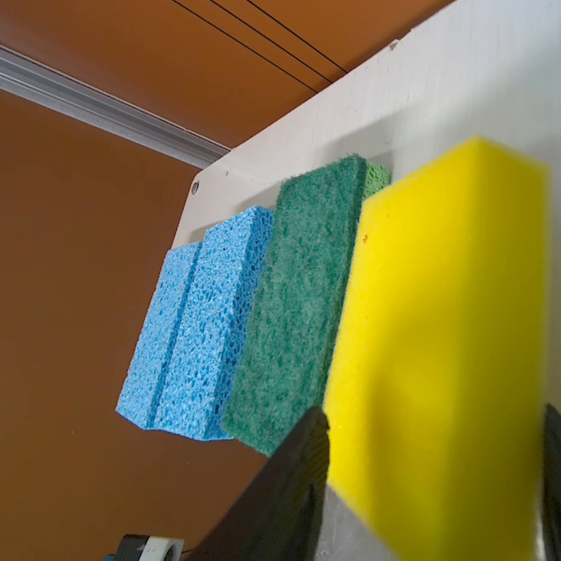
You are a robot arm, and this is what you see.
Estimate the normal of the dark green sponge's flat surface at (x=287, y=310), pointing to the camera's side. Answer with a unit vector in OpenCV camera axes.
(-0.86, -0.23, -0.46)
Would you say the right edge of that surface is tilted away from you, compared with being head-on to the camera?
nope
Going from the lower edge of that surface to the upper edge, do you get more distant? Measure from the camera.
yep
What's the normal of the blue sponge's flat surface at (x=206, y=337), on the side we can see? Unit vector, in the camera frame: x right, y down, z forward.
(-0.86, -0.23, -0.45)
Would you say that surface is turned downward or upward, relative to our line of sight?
up
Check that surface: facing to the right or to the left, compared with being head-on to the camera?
left
